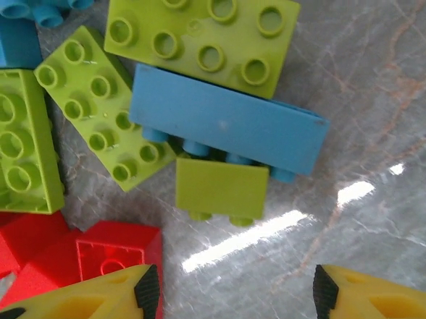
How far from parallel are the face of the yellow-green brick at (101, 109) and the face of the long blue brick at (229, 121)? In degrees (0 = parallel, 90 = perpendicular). 1°
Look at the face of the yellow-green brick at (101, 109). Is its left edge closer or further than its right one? further
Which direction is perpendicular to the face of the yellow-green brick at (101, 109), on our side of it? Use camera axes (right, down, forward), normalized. (-0.20, 0.25, -0.95)
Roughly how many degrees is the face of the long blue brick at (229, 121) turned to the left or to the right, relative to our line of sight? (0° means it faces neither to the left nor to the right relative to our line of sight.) left by 9°
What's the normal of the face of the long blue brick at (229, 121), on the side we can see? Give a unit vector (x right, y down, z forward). (-0.22, 0.26, -0.94)
